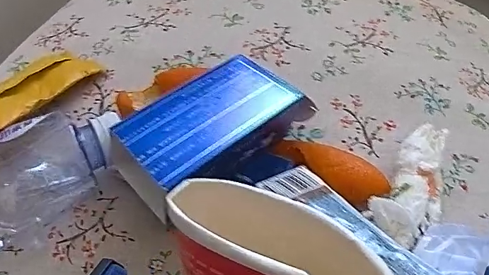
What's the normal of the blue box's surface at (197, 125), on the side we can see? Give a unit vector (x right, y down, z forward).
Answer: x=0.10, y=-0.72, z=-0.69
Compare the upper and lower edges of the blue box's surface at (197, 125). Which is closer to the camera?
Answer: the lower edge
